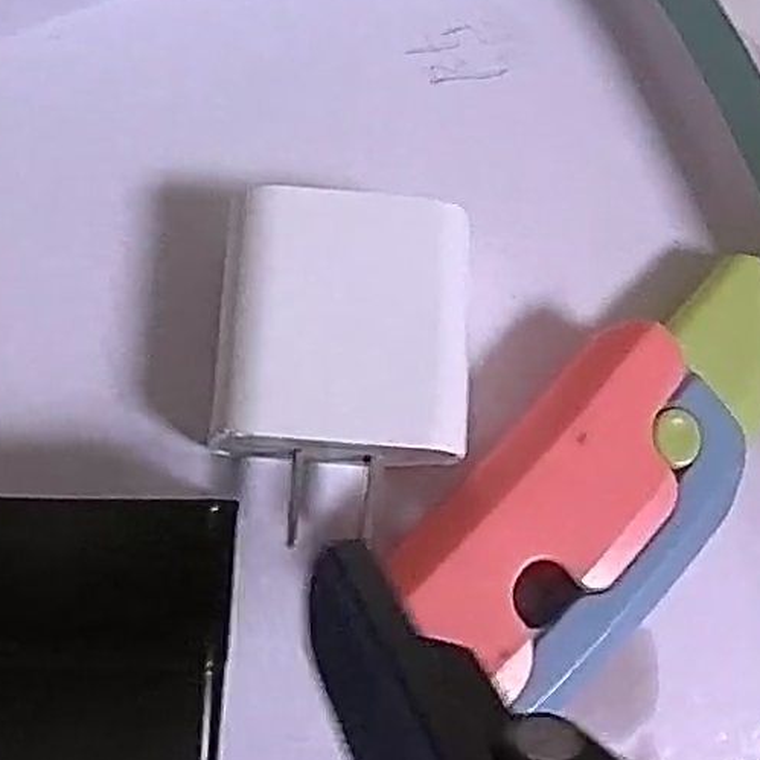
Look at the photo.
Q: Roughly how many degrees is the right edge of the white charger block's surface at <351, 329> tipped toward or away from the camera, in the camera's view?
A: away by 10°
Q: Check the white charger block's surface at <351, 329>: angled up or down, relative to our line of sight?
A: up
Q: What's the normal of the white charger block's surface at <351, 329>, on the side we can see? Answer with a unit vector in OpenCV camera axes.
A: x=0.21, y=-0.19, z=-0.96
